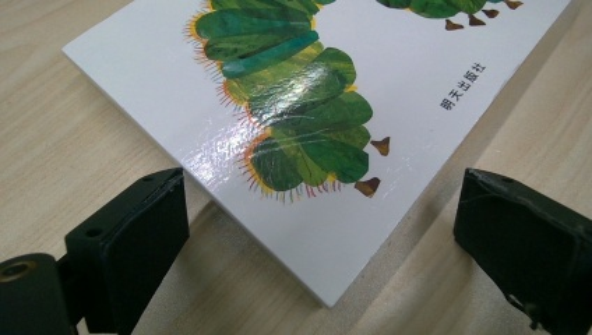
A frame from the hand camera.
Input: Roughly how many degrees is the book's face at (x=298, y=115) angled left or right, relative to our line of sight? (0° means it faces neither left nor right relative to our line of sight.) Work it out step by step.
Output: Normal (right, down, forward): (0.02, -0.37, -0.93)
Result: right by 2°
